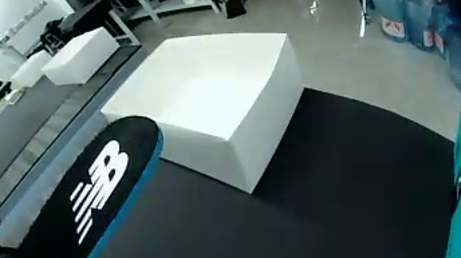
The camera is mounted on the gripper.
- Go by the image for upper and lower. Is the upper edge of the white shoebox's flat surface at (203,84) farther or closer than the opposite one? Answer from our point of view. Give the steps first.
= Normal (right, down, forward): (-0.30, -0.70, -0.65)
Result: Farther
